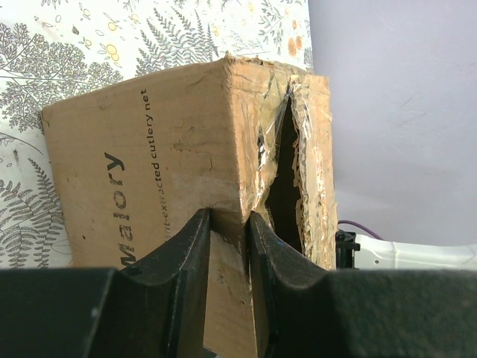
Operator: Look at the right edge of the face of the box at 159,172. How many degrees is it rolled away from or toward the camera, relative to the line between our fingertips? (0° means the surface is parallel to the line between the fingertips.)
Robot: 38 degrees toward the camera
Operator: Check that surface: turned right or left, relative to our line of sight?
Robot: left
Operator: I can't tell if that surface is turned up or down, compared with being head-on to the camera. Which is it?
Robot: down
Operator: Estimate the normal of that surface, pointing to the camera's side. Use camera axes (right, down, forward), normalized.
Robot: x=-0.60, y=0.23, z=-0.76
